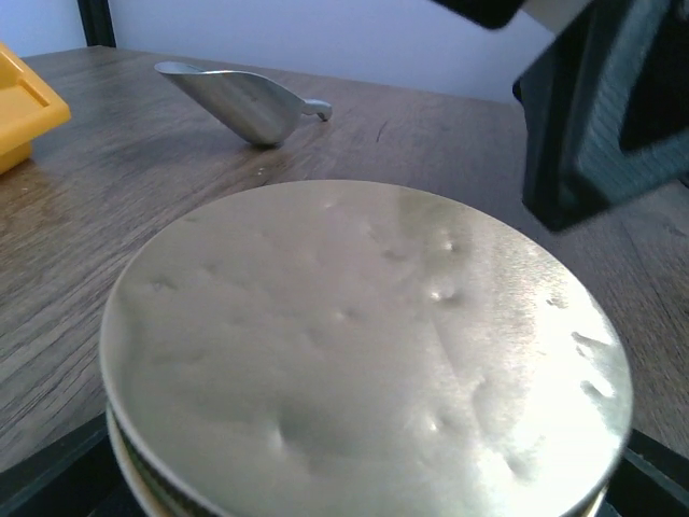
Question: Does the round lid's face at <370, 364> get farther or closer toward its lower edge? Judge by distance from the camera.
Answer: Closer.

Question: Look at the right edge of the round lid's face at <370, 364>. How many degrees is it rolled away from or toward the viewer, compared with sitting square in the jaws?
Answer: 5 degrees away from the viewer.

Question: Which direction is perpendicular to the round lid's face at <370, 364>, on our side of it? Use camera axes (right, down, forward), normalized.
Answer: [0.06, -0.79, -0.61]

